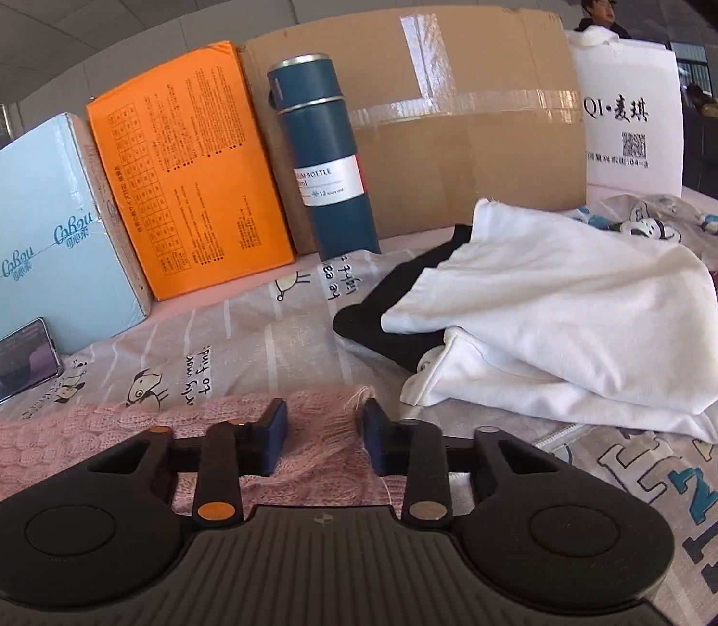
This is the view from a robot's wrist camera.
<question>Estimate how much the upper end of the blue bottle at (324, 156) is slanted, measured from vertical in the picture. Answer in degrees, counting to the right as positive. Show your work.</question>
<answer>Ends: upper (295, 56); lower (350, 259)
Result: -15</answer>
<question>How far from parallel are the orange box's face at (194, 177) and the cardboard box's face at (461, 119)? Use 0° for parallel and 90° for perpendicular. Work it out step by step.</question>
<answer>Normal (right, down, forward): [0.12, 0.47, -0.87]
Other normal: [0.06, 0.50, -0.86]
Result: 4°</answer>
